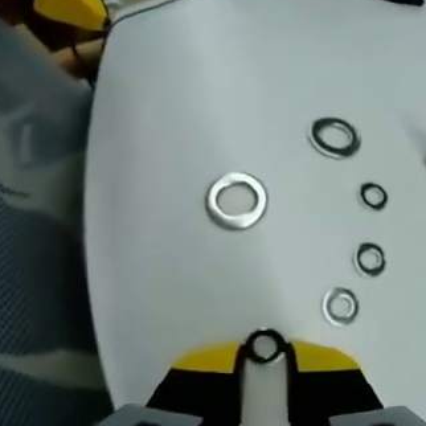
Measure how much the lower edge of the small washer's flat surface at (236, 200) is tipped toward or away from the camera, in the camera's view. toward the camera by 29°
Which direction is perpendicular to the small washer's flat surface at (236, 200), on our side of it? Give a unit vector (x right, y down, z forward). (-0.16, -0.45, -0.88)
